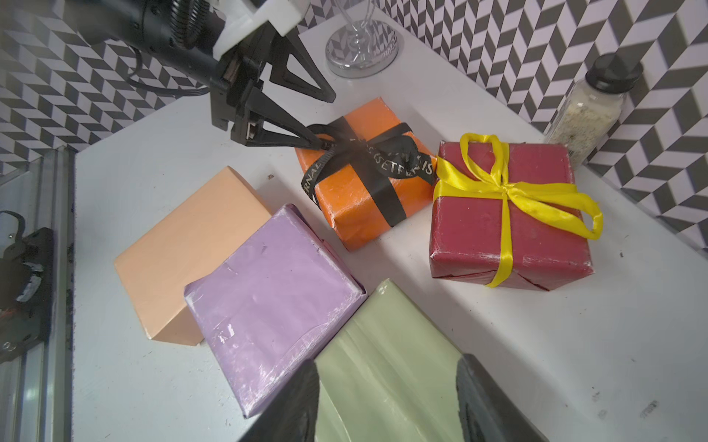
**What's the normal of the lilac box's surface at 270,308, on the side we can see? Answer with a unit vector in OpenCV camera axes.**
(-0.14, -0.46, -0.88)

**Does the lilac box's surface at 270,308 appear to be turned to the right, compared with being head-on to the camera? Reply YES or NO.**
NO

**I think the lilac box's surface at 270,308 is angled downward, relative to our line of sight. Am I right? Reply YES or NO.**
NO

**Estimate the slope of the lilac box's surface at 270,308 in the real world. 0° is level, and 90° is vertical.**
2 degrees

